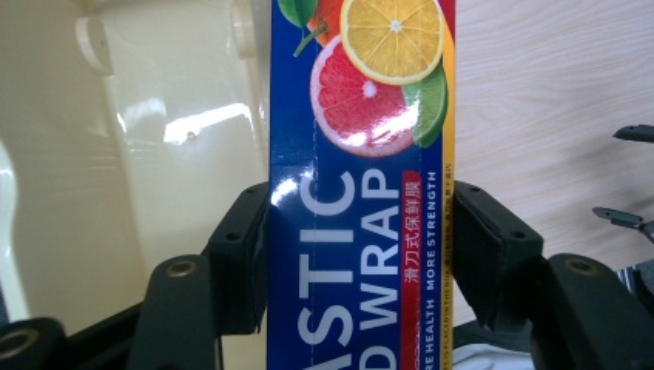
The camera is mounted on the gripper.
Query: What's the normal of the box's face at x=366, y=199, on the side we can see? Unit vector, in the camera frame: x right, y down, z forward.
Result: x=0.06, y=-0.02, z=-1.00
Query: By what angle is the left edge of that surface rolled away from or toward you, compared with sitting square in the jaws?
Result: Toward me by 3°
